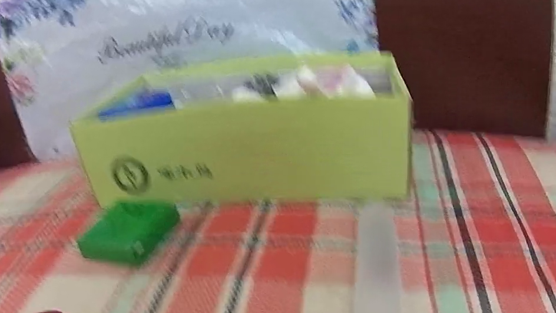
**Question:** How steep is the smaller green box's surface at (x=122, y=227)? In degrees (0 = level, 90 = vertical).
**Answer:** 4°

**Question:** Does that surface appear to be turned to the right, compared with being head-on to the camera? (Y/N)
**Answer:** N

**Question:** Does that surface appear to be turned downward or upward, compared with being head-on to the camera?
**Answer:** up

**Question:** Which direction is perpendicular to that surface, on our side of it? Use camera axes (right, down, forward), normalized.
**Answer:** (-0.16, -0.88, -0.44)

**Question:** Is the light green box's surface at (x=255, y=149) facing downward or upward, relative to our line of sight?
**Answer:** down

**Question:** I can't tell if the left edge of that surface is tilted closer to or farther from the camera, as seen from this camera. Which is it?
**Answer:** farther

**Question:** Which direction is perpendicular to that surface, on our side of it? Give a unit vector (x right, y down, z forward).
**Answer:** (-0.15, 0.45, -0.88)

